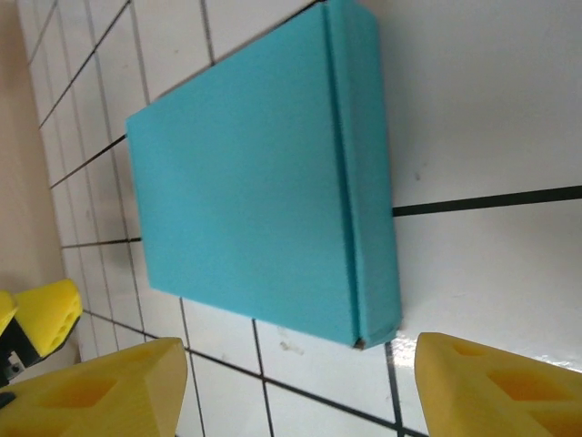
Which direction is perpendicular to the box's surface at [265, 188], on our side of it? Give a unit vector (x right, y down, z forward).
[-0.71, 0.11, -0.70]
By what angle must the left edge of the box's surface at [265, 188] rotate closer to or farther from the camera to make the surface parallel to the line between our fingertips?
Turn it closer to the camera by 44°.
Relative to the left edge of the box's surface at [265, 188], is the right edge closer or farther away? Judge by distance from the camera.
Closer.
